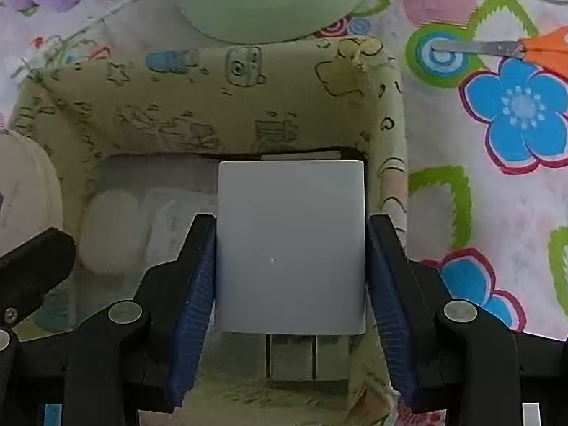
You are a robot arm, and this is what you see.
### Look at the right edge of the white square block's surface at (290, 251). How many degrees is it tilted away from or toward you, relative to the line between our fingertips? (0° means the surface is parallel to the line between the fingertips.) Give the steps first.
Normal (right, down, forward): x=-0.13, y=-0.05, z=-0.99
Line between the fingertips: x=1.00, y=0.00, z=-0.01
Result: 7 deg toward me

